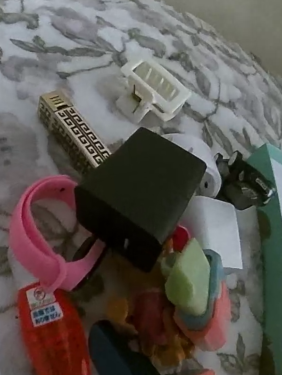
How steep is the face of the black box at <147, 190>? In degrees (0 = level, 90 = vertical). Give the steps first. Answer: Normal (right, down, forward): [0.32, -0.61, -0.72]
Up: [0.45, -0.53, -0.71]
Result: 9 deg
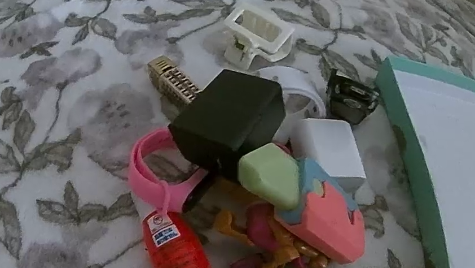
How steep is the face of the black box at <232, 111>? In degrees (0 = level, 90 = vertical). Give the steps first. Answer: Normal (right, down, forward): [-0.07, -0.69, -0.72]
Up: [0.13, -0.67, -0.73]
Result: 11 deg
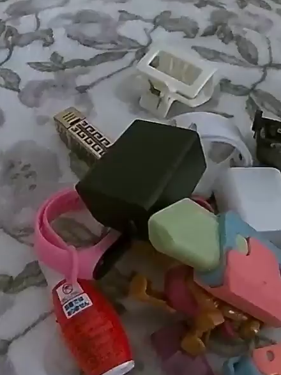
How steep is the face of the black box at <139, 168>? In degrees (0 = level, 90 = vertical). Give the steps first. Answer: Normal (right, down, forward): [-0.24, -0.65, -0.72]
Up: [0.05, -0.59, -0.81]
Result: 18 deg
